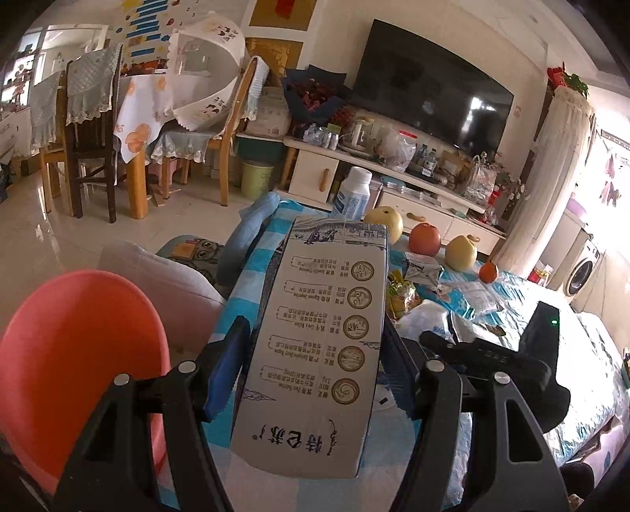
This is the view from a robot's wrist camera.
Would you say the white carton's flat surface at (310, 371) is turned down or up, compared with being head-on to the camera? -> up
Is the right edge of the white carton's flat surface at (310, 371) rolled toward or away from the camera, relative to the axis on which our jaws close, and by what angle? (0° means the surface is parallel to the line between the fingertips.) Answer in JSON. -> {"direction": "toward", "degrees": 8}
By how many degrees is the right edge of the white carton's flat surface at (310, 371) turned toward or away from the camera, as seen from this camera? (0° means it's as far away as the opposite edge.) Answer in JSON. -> {"direction": "toward", "degrees": 7}
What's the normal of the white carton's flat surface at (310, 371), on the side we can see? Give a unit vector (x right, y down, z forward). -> [-0.11, -0.59, -0.80]
